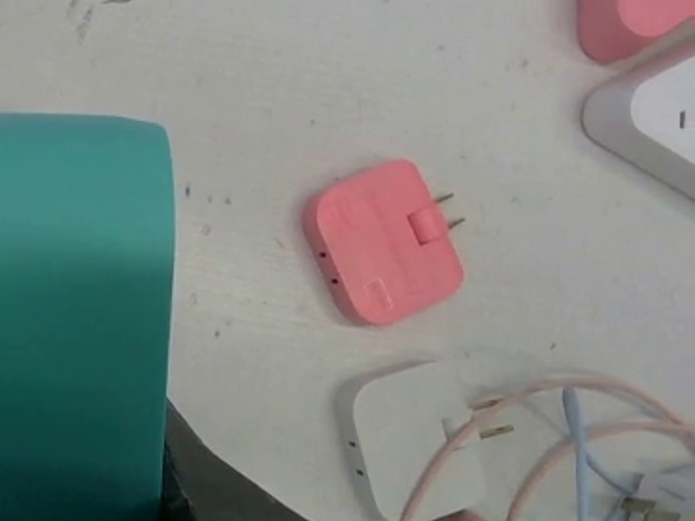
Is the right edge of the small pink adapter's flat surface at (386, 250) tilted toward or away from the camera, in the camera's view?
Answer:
Away from the camera
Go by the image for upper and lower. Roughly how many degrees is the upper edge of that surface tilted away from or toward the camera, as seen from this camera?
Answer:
Away from the camera by 6 degrees
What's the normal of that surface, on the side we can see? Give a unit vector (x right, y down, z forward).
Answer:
x=0.44, y=-0.08, z=-0.90
